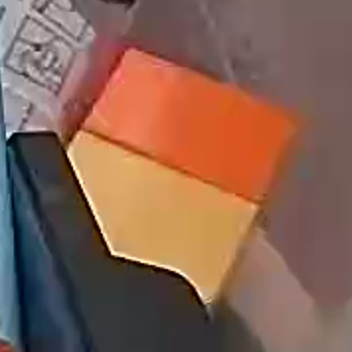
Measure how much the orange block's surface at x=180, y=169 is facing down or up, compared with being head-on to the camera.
up by 32°
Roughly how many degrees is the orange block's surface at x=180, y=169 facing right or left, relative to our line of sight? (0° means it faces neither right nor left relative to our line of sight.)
0°
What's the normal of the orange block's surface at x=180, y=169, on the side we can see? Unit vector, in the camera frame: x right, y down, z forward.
[0.00, -0.52, -0.85]
